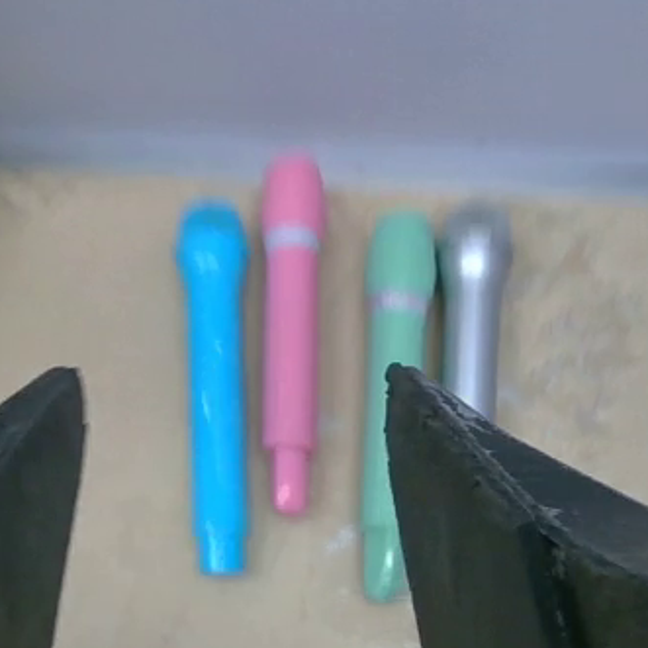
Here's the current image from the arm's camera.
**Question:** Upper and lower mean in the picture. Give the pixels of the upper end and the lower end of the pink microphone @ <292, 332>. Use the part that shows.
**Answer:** <294, 155> and <288, 514>

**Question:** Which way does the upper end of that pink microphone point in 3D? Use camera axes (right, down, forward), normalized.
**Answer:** (0.00, -0.92, 0.39)

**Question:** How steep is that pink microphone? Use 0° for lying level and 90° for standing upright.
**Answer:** 4 degrees

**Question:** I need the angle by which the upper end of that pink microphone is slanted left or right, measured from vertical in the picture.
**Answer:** 1 degree right

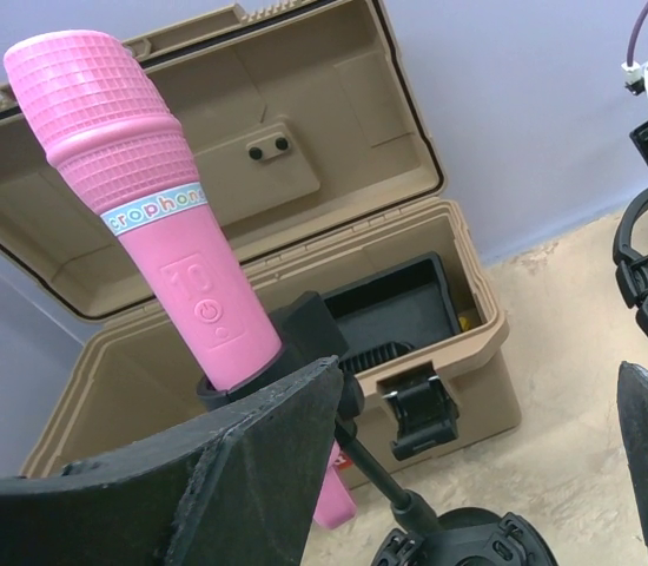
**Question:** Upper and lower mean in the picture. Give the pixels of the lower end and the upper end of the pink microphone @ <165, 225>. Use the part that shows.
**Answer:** <256, 374> and <46, 33>

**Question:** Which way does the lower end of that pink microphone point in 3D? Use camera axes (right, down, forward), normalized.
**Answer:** (0.43, 0.88, 0.22)

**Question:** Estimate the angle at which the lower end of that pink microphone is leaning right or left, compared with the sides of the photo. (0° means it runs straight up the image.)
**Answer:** 32 degrees right

